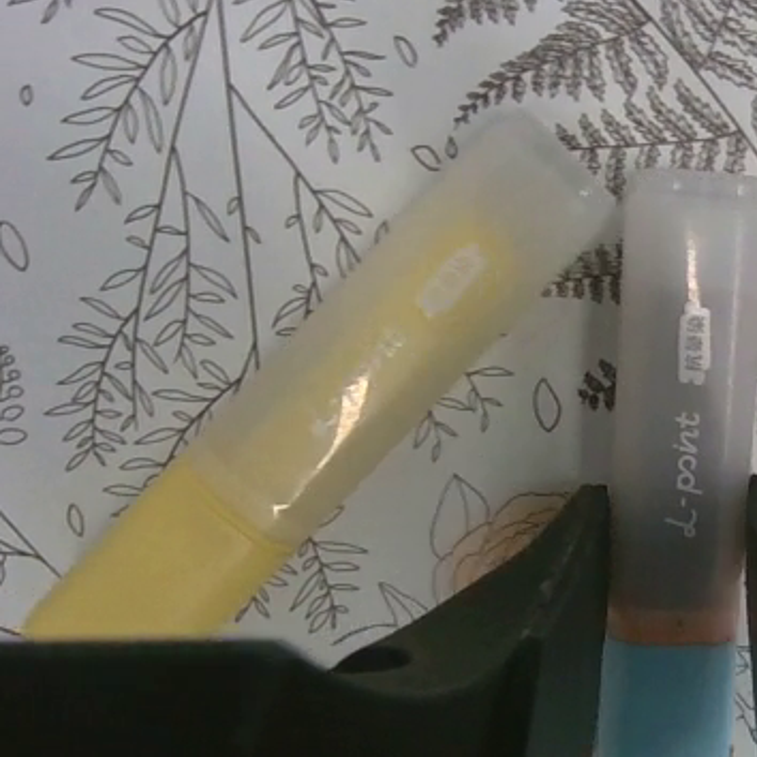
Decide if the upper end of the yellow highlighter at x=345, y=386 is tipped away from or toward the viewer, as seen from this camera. toward the viewer
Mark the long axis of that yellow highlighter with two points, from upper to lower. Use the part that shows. x=568, y=152 and x=80, y=668
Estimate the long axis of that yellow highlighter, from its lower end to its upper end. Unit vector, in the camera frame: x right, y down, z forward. x=0.65, y=-0.72, z=-0.23
